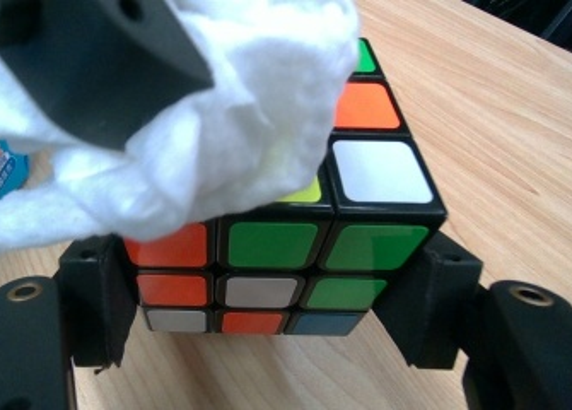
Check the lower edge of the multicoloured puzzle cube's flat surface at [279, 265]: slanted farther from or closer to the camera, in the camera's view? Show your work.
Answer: Normal (right, down, forward): (0.10, 0.75, -0.65)
Result: Farther.
